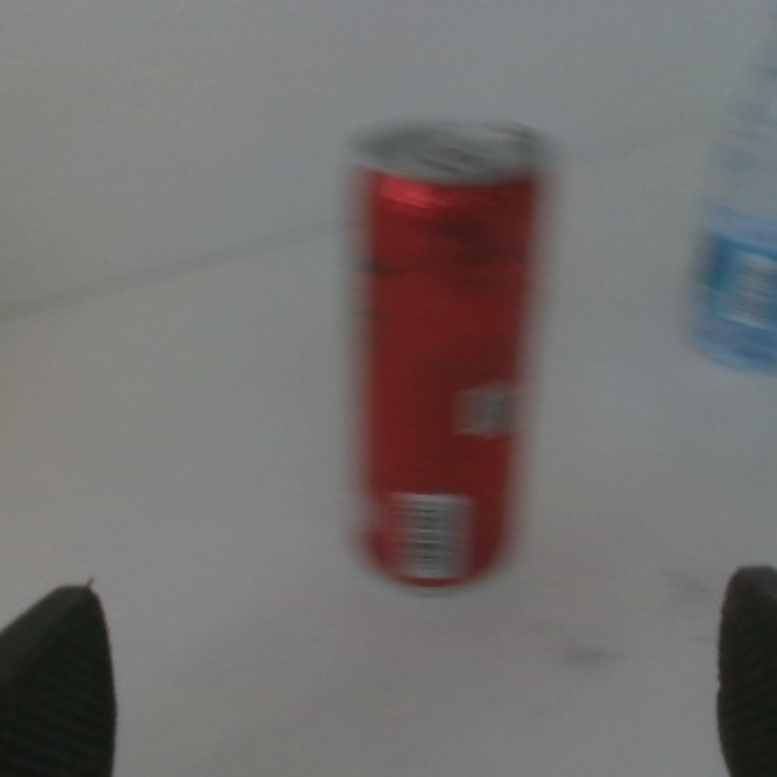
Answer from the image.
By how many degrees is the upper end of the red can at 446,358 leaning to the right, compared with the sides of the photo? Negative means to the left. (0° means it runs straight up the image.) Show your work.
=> Ends: upper 457,123; lower 435,587
Result: 3
